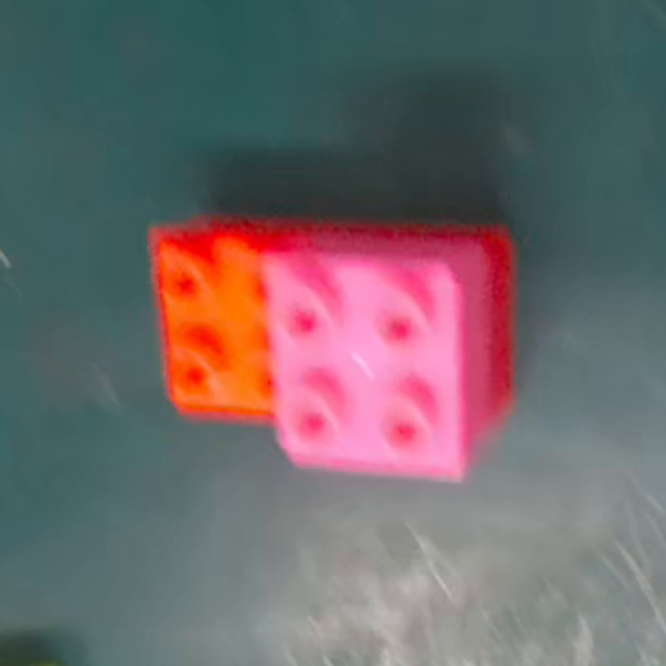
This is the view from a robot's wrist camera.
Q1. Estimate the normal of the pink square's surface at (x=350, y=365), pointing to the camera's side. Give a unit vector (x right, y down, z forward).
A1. [-0.32, 0.15, -0.94]

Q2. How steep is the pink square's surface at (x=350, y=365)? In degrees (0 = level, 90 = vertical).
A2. 5°

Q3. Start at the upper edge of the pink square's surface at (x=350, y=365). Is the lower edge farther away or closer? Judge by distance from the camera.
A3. Farther away

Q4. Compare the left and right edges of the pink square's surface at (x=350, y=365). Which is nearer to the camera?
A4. The right edge

